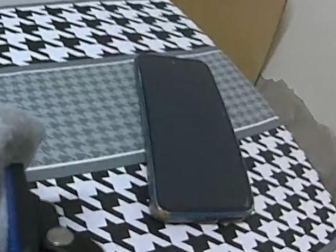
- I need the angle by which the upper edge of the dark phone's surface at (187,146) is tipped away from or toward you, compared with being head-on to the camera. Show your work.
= Normal (right, down, forward): (0.28, -0.68, -0.68)
Result: 42° away.
